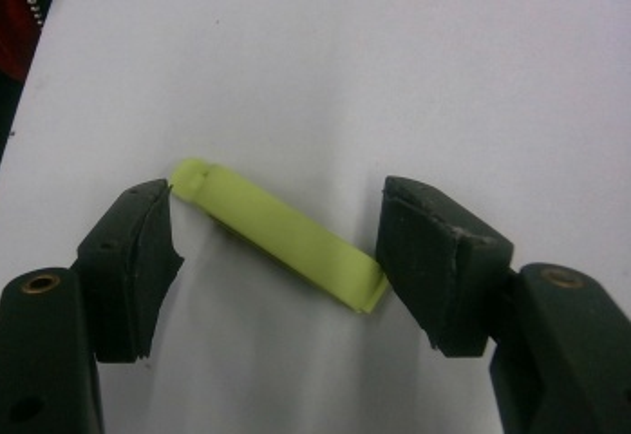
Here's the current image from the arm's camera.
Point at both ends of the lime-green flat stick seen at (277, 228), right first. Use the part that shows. (381, 296) and (178, 163)
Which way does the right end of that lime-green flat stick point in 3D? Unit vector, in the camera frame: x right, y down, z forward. (0.84, 0.53, -0.10)
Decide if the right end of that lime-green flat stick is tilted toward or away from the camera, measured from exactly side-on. Toward
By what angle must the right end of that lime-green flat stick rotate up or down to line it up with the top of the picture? Turn it 33° up
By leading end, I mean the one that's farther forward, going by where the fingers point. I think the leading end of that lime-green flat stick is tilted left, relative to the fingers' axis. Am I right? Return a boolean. True
